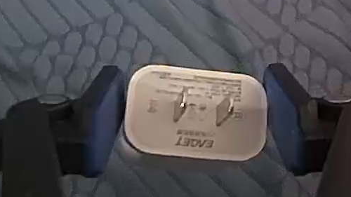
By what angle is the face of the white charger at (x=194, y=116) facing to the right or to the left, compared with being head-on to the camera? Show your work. Normal (right, down, forward): [0.00, 0.09, -1.00]
Result: Right by 2°.
